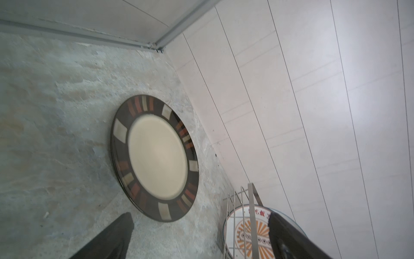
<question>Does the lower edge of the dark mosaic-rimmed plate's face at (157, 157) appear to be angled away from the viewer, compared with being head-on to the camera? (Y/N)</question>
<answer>N</answer>
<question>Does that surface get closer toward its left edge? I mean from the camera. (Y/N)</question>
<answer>Y</answer>
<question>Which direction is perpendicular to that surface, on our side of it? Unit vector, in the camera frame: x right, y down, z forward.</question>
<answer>x=0.89, y=-0.34, z=-0.31</answer>
